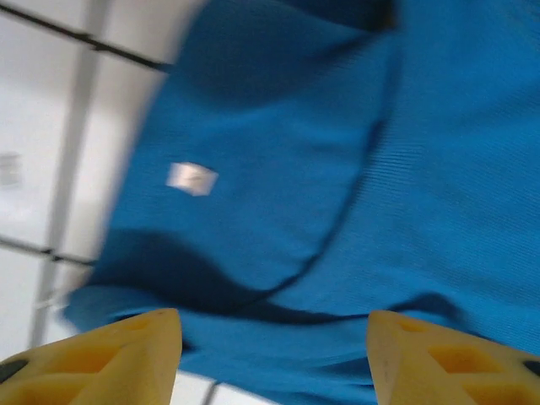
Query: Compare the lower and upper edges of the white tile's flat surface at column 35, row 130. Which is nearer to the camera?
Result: the upper edge
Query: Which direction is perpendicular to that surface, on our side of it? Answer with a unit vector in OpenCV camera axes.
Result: (0.07, 0.33, -0.94)
